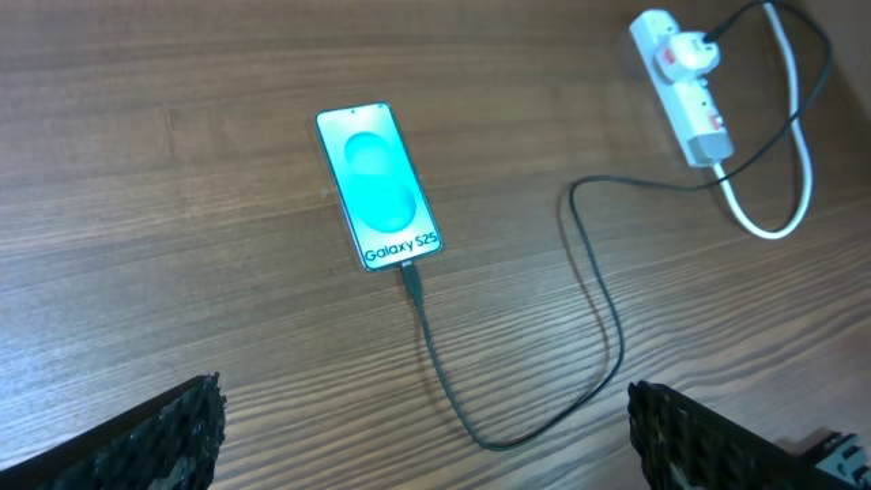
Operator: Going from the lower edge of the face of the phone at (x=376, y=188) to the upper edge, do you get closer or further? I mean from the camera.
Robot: Further.
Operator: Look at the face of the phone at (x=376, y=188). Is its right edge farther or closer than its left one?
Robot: Farther.
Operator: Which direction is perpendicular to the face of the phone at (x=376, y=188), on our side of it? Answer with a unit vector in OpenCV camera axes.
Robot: [0.28, -0.28, -0.92]
